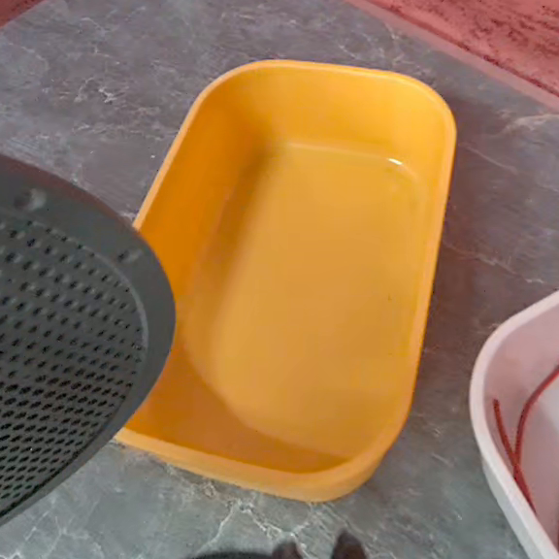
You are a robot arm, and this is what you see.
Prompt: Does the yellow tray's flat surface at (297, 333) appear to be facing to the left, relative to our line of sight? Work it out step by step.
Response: Normal (right, down, forward): x=-0.15, y=-0.53, z=-0.83
Result: Yes

